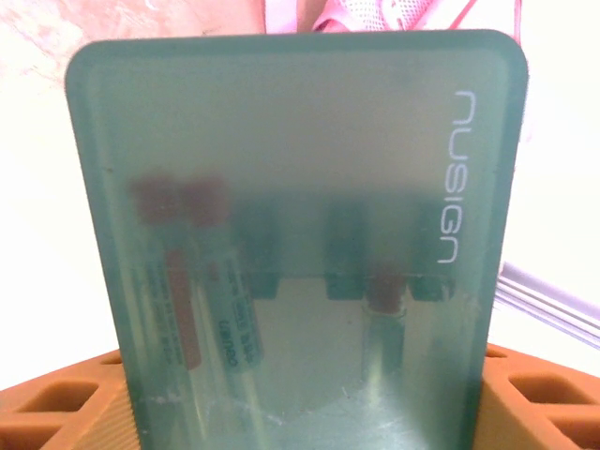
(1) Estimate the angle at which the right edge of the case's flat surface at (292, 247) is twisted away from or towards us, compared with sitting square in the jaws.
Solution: towards by 1 degree
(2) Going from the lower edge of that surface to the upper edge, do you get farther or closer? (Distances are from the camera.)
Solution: closer
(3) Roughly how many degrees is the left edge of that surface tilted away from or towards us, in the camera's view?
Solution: away by 2 degrees
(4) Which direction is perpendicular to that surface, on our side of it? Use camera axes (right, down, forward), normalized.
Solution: (-0.02, 0.24, -0.97)
